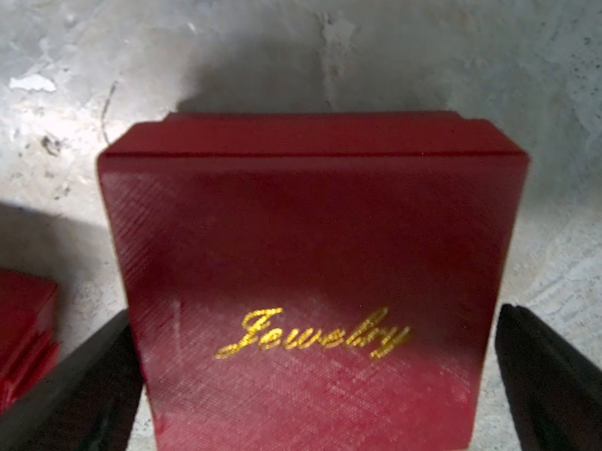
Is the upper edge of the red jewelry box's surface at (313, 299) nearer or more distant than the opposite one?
Nearer

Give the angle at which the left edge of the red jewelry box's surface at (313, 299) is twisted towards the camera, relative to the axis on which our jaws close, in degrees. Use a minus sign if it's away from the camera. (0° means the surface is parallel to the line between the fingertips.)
3

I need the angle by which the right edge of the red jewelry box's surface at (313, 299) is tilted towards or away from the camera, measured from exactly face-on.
3° away from the camera

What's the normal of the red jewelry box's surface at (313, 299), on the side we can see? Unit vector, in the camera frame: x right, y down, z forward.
(0.00, 0.57, -0.82)

